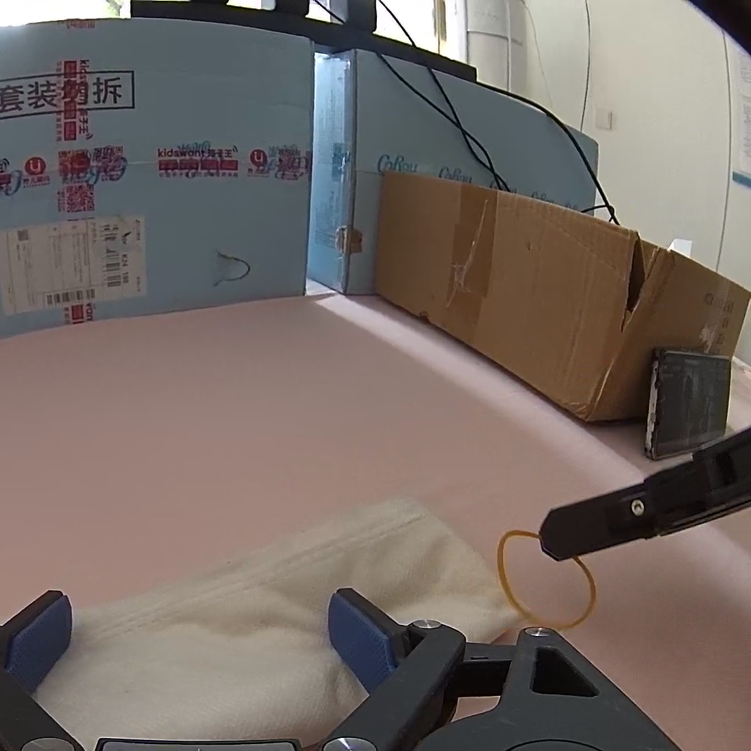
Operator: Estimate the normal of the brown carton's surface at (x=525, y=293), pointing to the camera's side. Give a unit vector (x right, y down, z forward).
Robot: [-0.85, 0.10, -0.52]
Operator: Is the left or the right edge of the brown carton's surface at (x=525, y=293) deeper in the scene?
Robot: left
